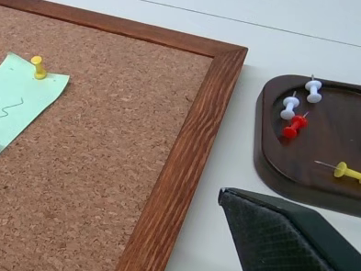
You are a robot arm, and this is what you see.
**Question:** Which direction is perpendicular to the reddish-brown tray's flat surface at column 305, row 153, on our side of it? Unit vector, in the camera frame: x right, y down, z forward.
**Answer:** [0.18, -0.70, -0.69]

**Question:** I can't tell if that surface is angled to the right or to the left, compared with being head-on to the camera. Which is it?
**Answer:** right

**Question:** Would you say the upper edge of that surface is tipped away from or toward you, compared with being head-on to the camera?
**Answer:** away

